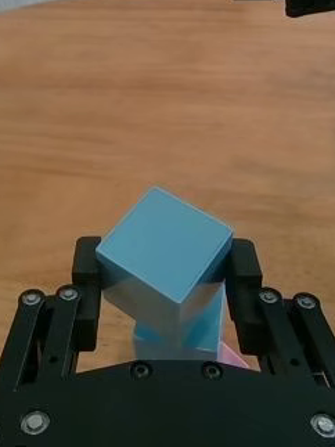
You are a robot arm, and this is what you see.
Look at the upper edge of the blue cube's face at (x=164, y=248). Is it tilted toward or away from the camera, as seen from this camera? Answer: Away.
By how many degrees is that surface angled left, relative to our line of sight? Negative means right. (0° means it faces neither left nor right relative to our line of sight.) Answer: -2
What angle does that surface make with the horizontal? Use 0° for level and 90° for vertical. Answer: 8°.
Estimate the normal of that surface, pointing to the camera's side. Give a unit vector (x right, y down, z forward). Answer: [0.04, -0.54, -0.84]
